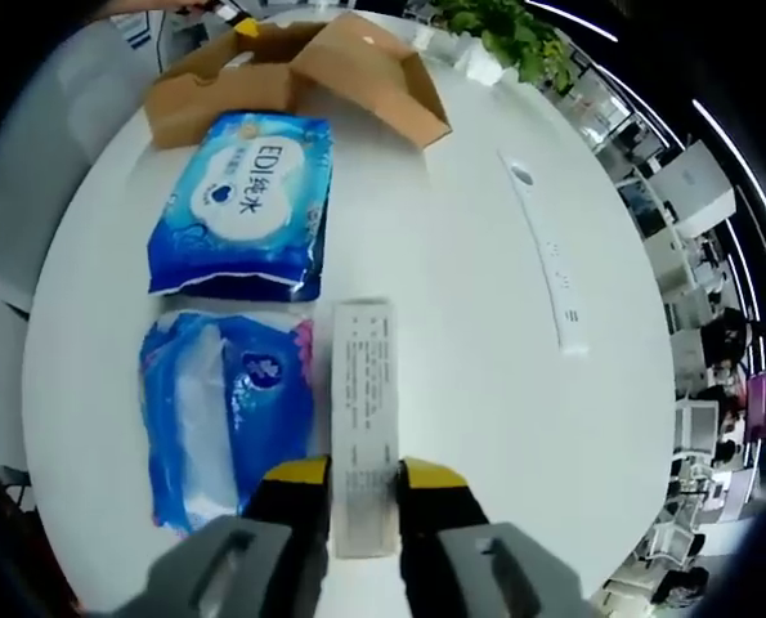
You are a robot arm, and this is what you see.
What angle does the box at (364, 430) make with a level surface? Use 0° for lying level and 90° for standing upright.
6°
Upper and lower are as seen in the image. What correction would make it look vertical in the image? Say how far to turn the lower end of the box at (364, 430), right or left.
0°
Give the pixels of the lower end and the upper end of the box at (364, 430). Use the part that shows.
(364, 557) and (365, 300)
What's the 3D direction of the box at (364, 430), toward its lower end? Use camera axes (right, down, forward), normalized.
[0.02, 0.90, -0.43]
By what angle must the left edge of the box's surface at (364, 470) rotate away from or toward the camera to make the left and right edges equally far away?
Turn it 1° away from the camera
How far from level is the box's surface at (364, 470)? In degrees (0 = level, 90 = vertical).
14°
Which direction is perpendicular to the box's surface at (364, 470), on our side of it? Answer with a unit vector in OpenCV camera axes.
[0.08, -0.45, -0.89]
